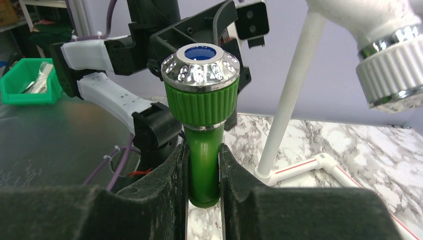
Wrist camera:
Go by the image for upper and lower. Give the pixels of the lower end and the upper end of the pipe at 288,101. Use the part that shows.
261,179 and 318,11

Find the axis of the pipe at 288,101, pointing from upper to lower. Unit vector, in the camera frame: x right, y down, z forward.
(-0.08, 0.80, 0.59)

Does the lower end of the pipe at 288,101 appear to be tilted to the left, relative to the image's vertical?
Yes.

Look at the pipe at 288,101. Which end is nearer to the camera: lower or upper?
Upper.

